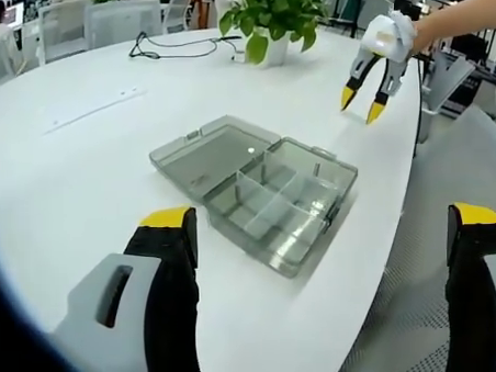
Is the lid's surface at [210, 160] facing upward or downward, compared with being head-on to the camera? Upward
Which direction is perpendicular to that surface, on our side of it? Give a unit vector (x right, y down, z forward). [0.02, -0.72, -0.69]
